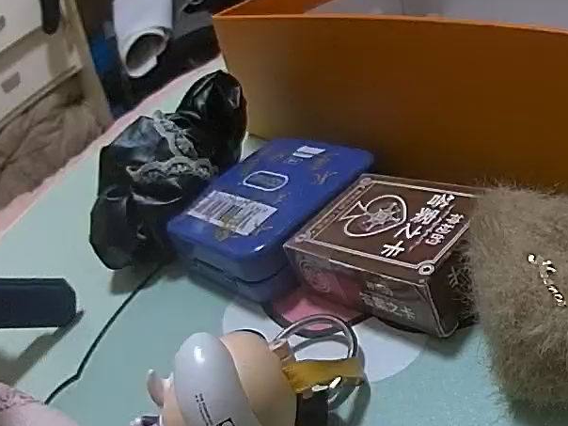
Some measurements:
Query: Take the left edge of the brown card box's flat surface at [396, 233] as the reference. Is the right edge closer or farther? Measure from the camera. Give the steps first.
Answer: Normal (right, down, forward): x=-0.40, y=-0.80, z=-0.44
Result: Closer.
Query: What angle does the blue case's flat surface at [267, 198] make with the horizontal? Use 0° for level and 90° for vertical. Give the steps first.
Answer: Normal (right, down, forward): x=-0.34, y=-0.81, z=-0.48
Up: x=-0.36, y=-0.79, z=-0.49
Result: 1 deg.
